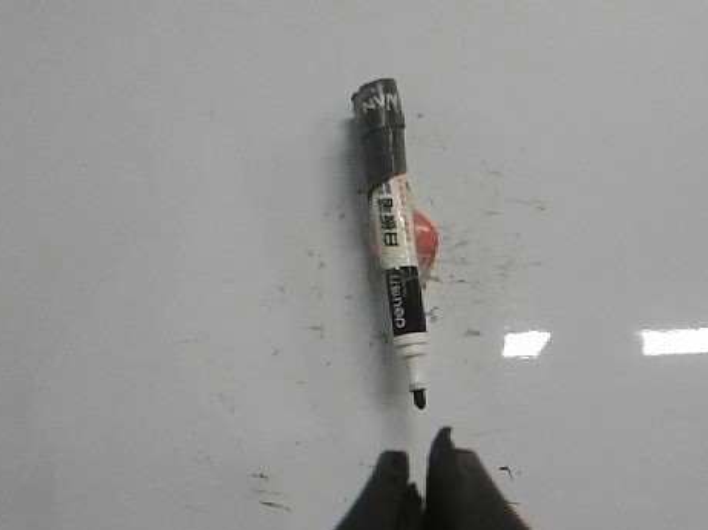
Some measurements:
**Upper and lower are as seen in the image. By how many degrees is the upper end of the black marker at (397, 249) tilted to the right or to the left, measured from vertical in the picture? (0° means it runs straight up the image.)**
8° left.

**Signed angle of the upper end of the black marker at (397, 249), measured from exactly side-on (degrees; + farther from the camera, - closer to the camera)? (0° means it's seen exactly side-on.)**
12

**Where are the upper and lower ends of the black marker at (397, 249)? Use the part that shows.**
(373, 80) and (420, 408)

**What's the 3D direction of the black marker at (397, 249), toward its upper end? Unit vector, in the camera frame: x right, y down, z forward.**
(-0.13, -0.97, 0.19)

